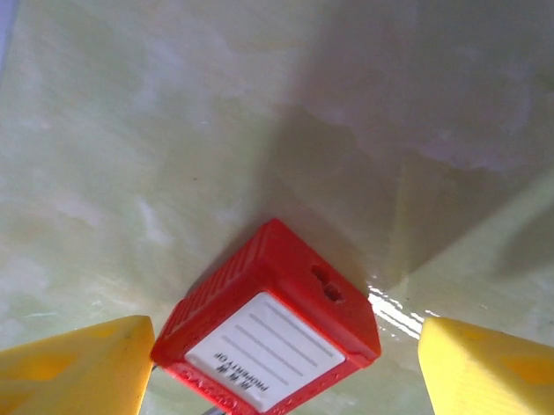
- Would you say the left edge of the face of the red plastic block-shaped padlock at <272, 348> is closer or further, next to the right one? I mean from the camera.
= Further
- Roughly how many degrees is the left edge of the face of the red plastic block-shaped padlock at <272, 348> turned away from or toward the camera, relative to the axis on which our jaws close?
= 4 deg away from the camera
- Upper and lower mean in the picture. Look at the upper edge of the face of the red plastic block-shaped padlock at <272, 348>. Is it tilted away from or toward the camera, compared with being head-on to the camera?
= Toward the camera
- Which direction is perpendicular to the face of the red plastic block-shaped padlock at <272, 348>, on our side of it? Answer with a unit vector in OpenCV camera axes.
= (-0.09, 0.40, -0.91)
